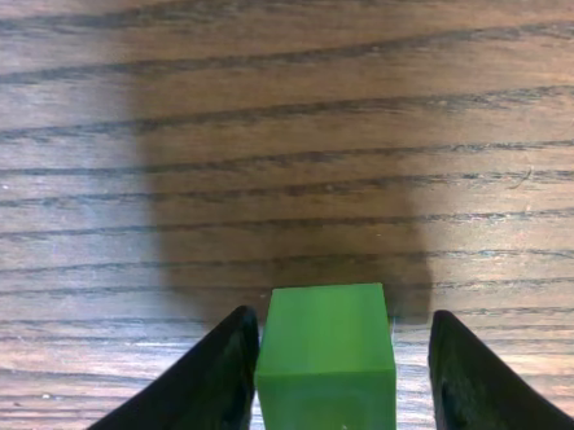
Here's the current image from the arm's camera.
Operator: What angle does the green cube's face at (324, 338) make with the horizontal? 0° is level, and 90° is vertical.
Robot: 83°.
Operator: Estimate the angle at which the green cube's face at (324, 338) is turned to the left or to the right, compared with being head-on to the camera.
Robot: To the left by 4°.
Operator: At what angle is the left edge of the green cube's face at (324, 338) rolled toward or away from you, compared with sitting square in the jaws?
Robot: Away from me by 3°.
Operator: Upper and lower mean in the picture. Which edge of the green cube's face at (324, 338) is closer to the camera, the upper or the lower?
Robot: The lower edge.
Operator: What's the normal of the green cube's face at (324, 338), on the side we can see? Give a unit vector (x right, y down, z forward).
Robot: (-0.09, -0.85, -0.51)
